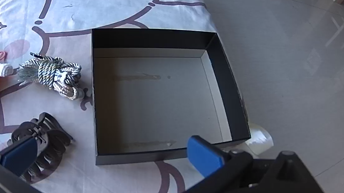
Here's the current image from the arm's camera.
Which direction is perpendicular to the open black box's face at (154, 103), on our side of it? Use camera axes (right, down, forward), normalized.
(0.30, -0.43, -0.85)
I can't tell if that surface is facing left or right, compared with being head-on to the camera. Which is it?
right
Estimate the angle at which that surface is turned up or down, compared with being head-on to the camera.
up by 25 degrees
